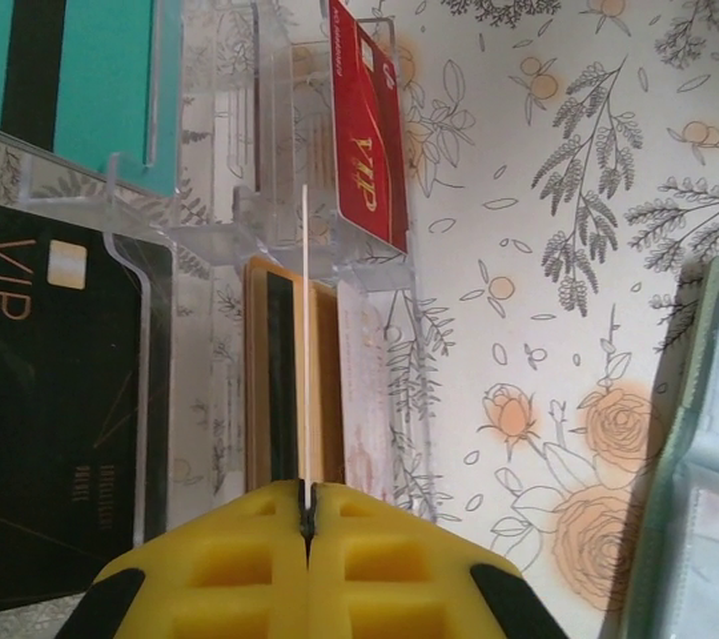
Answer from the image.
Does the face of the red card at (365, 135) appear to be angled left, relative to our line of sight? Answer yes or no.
No.

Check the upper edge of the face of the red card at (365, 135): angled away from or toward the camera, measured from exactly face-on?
Away from the camera.

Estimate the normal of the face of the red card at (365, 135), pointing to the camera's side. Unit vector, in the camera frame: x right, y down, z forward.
[0.84, -0.14, -0.52]

